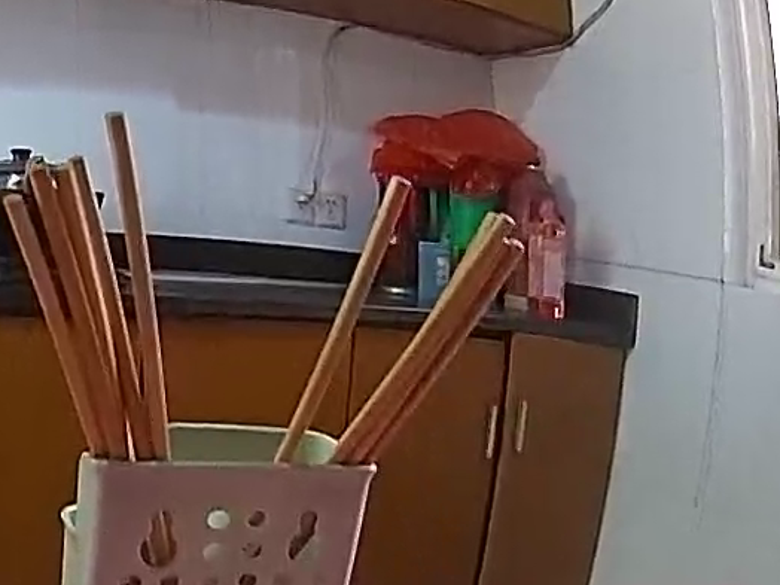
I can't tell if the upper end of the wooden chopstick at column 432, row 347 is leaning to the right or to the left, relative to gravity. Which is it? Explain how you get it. Ends: upper column 513, row 223; lower column 345, row 469
Axis, lower to upper (right, down, forward): [0.56, -0.81, -0.17]
Up: [0.11, -0.99, -0.03]
Result: to the right
